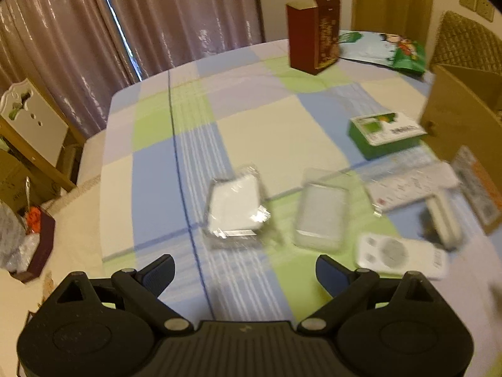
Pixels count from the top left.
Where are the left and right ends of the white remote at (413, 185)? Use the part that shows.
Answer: (369, 200) and (456, 169)
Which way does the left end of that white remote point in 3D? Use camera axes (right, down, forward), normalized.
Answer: x=-0.96, y=0.28, z=0.09
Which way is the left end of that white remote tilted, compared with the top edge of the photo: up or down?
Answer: down
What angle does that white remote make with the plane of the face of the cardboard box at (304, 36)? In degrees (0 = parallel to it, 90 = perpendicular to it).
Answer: 51 deg
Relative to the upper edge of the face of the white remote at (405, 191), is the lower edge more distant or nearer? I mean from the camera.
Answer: nearer
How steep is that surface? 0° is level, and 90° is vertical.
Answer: 7 deg
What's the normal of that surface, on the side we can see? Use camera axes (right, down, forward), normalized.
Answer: x=-0.22, y=-0.50, z=-0.84
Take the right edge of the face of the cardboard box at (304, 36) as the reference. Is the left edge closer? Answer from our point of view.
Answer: no
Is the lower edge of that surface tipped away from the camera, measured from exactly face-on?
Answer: yes
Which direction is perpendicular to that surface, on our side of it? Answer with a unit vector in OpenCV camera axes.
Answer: x=-0.66, y=0.65, z=-0.38
